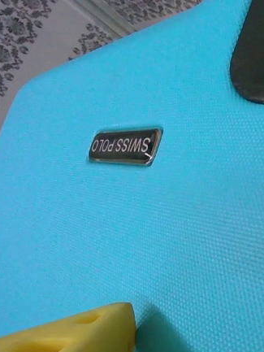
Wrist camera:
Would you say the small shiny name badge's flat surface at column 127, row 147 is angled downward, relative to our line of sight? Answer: no
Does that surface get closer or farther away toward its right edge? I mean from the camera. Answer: closer
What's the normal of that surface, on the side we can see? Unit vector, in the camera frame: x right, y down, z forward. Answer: x=-0.81, y=-0.33, z=-0.49
